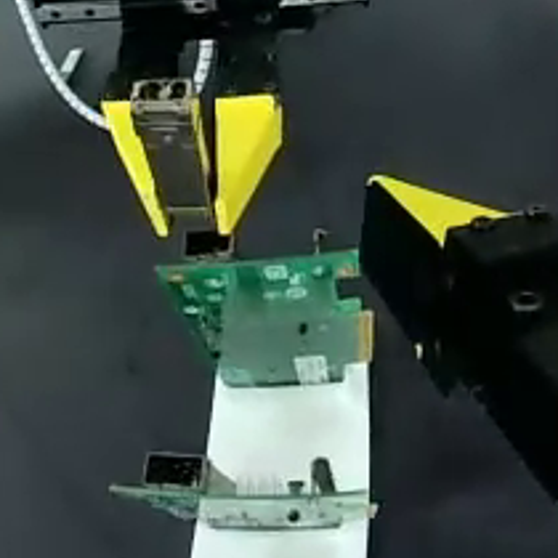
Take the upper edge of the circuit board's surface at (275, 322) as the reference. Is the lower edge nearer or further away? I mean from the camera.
further away

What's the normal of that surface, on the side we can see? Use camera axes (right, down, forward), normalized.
[0.02, 0.87, -0.50]

